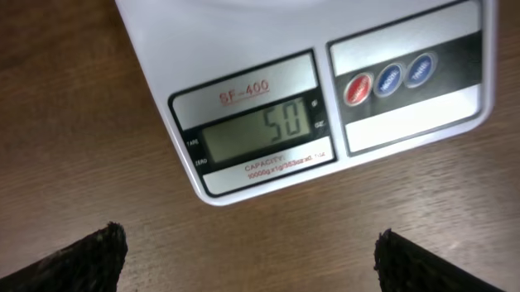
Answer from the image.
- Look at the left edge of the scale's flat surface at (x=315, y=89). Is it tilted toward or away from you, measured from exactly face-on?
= Toward me
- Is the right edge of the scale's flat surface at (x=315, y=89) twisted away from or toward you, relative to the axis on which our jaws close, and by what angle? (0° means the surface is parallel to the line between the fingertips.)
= Away from me by 3 deg
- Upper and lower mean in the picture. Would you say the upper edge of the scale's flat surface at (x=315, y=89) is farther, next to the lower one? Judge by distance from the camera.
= No
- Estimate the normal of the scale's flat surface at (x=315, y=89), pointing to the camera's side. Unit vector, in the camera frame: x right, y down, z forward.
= x=0.07, y=0.33, z=-0.94
